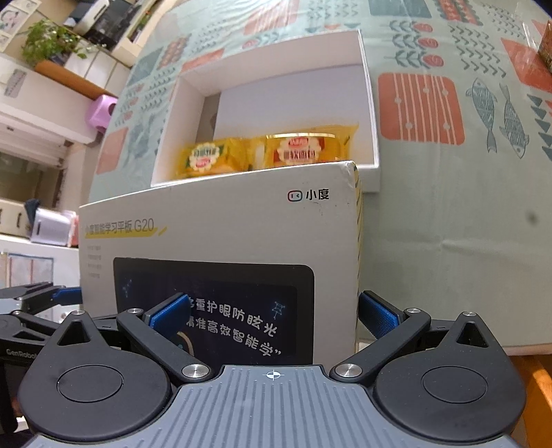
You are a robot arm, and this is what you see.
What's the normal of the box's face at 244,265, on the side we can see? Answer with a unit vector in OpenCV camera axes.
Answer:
x=-0.36, y=-0.04, z=-0.93
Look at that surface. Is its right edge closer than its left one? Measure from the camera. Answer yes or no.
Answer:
yes
